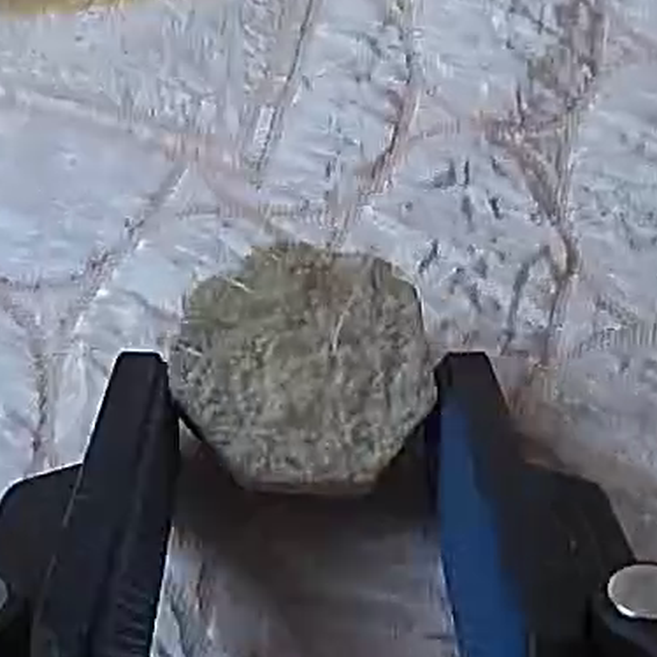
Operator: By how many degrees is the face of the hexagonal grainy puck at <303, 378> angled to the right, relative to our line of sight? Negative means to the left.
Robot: -2
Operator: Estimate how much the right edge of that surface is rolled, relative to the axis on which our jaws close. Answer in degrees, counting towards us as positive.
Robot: 4
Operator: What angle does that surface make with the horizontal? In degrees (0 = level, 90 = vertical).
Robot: 9 degrees
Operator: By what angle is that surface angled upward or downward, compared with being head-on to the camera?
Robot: upward by 13 degrees
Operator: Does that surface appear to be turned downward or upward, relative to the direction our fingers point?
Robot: upward
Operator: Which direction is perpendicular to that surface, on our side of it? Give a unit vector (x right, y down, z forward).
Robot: x=-0.02, y=-0.27, z=-0.96
